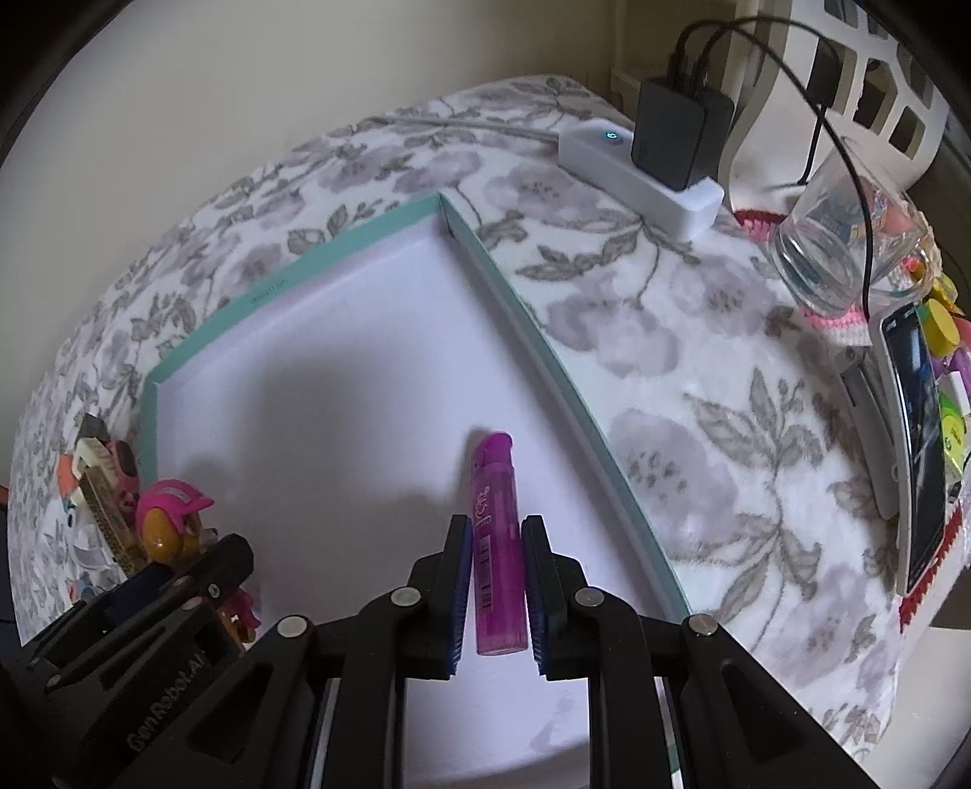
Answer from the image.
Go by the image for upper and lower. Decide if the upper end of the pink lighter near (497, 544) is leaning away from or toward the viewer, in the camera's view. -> away from the viewer
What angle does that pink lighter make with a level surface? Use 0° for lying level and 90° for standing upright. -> 32°
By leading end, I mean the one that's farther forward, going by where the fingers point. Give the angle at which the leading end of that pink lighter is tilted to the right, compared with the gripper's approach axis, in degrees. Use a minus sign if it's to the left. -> -3
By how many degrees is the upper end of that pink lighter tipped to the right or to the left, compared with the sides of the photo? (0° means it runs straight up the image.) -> to the left by 4°
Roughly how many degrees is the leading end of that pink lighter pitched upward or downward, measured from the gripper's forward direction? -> upward by 24°
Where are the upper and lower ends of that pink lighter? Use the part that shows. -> (488, 433) and (506, 654)
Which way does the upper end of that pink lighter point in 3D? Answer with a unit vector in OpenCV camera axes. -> [-0.04, -0.56, 0.83]
